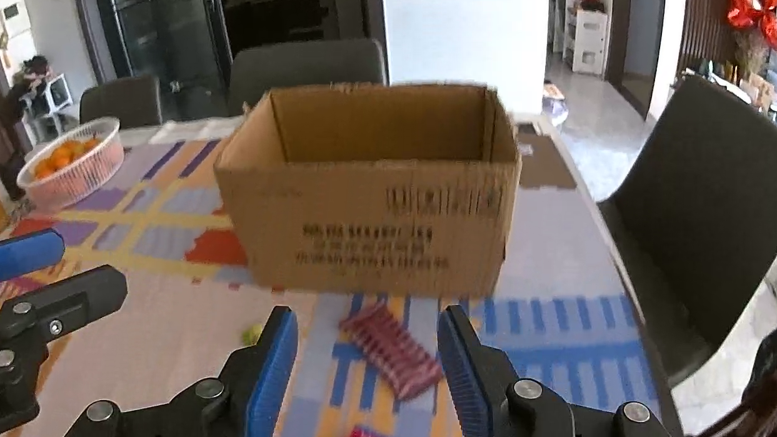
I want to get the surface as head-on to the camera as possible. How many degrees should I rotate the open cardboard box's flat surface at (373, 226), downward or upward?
turn it up by 44°
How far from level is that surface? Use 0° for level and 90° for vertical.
87°
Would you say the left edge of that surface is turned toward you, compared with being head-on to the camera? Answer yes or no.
no
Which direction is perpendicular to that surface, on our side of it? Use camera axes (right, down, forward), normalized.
(-0.10, 0.68, -0.73)
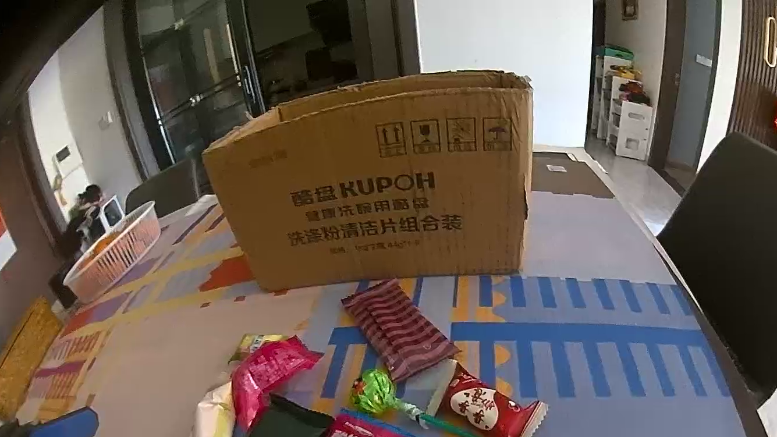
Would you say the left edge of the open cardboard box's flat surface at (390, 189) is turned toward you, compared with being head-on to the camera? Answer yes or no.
no
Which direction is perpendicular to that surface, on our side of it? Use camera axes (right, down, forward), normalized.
(-0.17, 0.51, -0.84)
